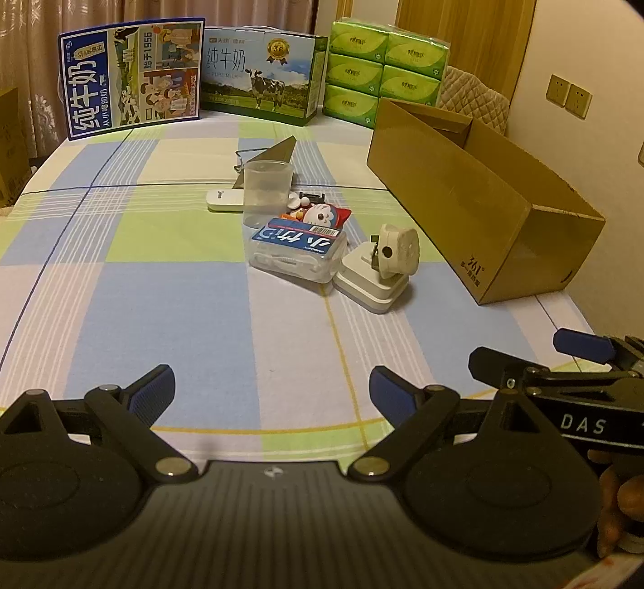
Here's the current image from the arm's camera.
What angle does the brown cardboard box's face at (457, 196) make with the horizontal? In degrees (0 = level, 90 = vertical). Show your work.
Normal (right, down, forward): (-0.95, 0.10, -0.30)
Up: (0.20, -0.69, -0.70)
Result: 87 degrees
